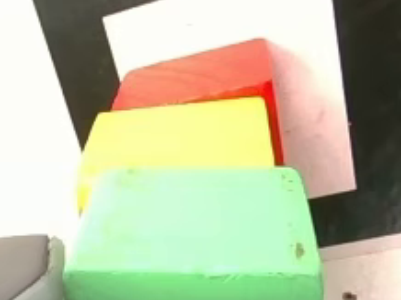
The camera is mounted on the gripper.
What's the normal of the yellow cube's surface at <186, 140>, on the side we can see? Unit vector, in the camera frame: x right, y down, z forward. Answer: [-0.10, -0.90, -0.43]
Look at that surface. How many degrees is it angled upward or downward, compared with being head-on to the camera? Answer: Upward by 65 degrees.
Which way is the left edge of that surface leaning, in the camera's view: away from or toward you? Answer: Away from me.
